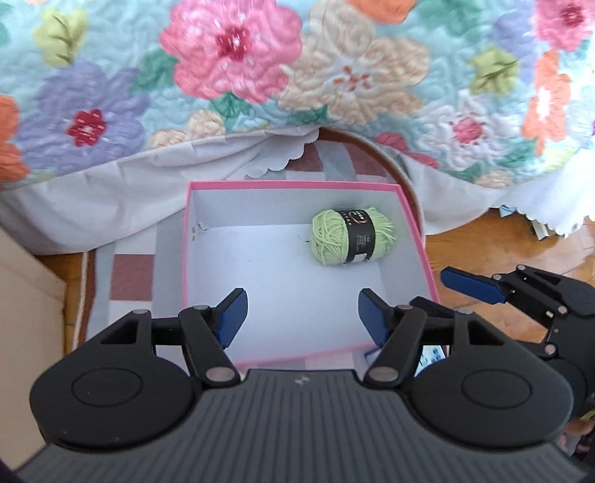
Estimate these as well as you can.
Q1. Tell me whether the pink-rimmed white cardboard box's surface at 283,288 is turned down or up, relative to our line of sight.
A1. up

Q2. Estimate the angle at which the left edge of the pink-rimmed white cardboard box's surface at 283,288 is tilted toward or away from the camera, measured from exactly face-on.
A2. 11 degrees toward the camera

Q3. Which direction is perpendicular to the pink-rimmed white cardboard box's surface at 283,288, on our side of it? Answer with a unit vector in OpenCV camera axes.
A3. x=0.23, y=-0.41, z=-0.88

